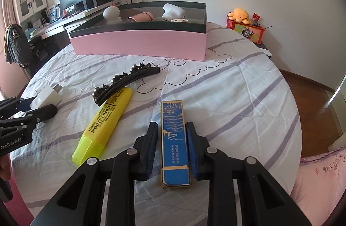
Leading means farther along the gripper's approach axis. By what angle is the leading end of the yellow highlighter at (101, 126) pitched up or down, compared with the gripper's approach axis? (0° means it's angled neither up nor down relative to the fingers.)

Up by 29 deg.

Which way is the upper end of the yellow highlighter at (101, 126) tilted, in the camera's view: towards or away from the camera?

Away.

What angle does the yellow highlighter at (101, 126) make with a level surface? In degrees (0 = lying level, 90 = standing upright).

3 deg.

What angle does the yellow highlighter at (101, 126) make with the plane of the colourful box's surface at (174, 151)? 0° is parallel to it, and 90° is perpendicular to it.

0 deg.

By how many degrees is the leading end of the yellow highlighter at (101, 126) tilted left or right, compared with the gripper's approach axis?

Right by 20 deg.

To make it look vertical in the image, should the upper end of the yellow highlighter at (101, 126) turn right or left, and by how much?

Turn it left by 33 deg.

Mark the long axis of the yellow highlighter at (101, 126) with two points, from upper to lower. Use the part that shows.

(129, 87) and (78, 165)

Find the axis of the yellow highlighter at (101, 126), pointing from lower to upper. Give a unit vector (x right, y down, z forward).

(0.28, -0.76, 0.59)

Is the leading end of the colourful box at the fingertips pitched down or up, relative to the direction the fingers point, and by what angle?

Up by 28 deg.

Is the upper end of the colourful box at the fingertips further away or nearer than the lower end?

Further away.

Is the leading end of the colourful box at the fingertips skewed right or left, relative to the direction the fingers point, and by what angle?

Left by 1 deg.

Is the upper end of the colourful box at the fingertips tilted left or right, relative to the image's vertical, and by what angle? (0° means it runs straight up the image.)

Left by 2 deg.

